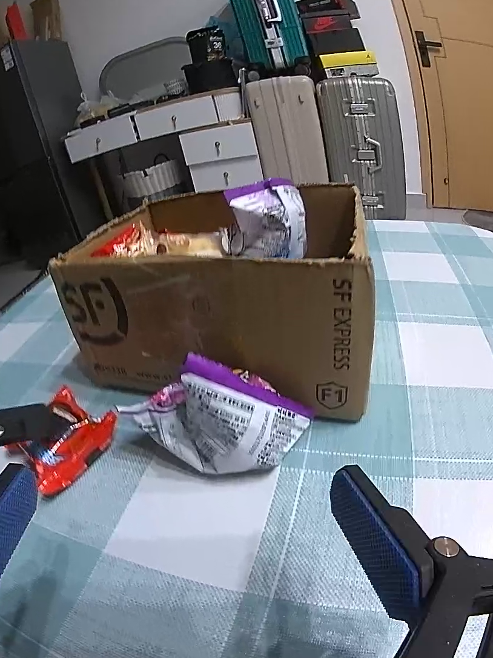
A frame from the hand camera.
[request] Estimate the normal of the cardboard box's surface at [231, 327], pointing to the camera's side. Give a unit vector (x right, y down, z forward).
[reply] x=-0.30, y=0.56, z=-0.78
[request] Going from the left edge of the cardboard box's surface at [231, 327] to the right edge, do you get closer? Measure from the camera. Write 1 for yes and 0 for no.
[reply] 1
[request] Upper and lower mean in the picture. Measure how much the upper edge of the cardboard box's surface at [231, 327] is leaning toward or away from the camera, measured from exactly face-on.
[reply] 36 degrees toward.
